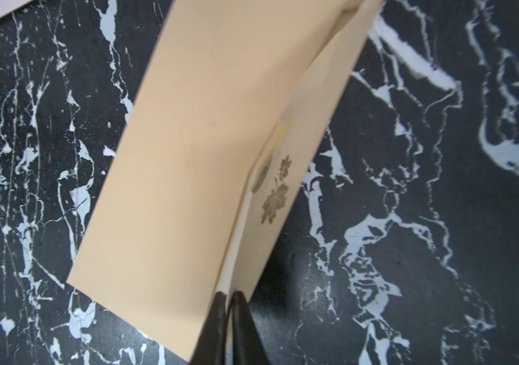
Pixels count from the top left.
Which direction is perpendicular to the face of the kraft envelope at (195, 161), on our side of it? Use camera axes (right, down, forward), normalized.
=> x=-0.01, y=0.00, z=-1.00
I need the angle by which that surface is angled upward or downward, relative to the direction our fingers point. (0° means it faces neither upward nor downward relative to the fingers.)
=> up by 26 deg
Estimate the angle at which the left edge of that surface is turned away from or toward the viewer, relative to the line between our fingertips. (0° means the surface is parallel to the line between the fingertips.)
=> away by 8 deg
